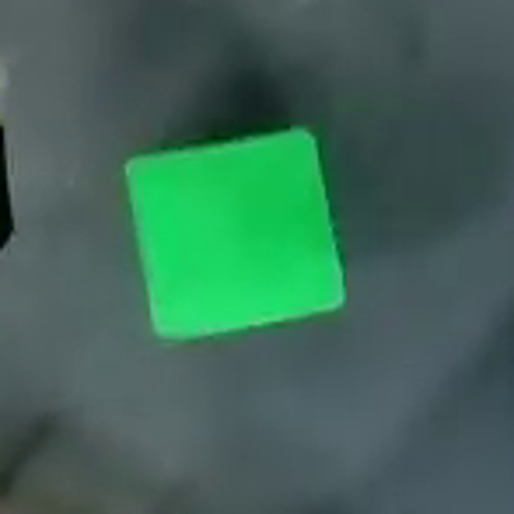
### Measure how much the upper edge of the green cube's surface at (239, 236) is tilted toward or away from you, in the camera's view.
toward by 8 deg

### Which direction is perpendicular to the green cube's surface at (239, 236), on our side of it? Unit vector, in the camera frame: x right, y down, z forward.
(0.02, 0.17, -0.99)

